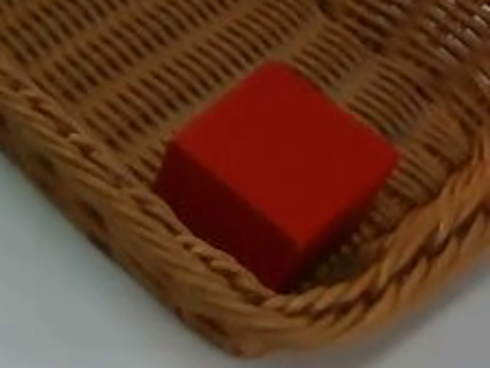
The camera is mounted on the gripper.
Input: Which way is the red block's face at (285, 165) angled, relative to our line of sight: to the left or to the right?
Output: right
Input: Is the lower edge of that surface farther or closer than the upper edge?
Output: closer
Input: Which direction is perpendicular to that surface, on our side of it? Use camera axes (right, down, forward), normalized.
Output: [0.23, -0.56, -0.79]
